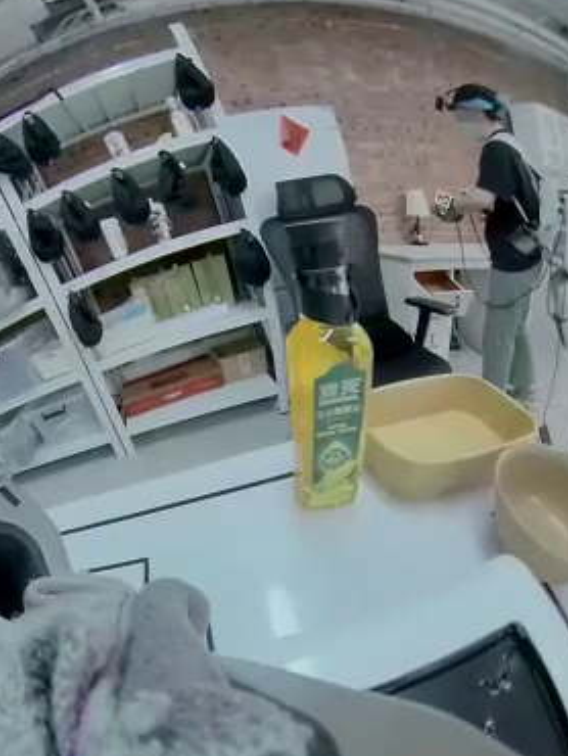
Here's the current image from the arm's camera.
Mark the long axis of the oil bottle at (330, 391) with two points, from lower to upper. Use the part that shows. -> (324, 509) and (322, 266)
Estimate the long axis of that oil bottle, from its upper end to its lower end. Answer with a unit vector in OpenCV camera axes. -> (0.08, 0.93, 0.35)
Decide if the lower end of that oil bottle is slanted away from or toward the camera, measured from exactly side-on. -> Away.
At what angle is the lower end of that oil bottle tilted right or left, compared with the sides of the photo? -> 0°.
